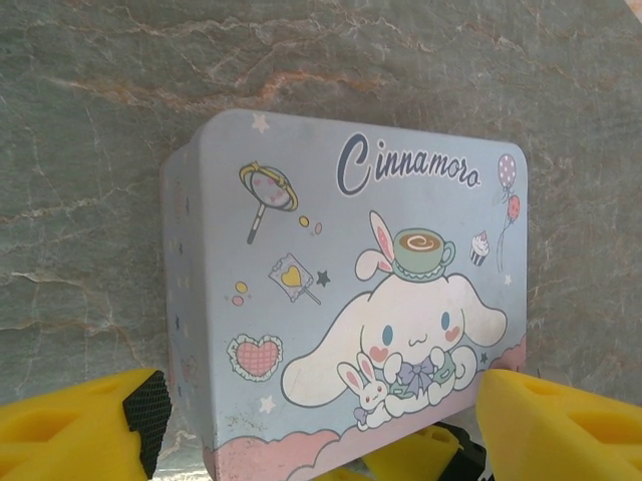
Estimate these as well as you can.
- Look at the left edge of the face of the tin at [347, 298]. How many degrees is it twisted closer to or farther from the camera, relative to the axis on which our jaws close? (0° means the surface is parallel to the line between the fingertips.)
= 34° closer to the camera
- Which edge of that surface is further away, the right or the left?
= The right edge
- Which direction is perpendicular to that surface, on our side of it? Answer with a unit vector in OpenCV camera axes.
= (0.54, 0.04, -0.84)
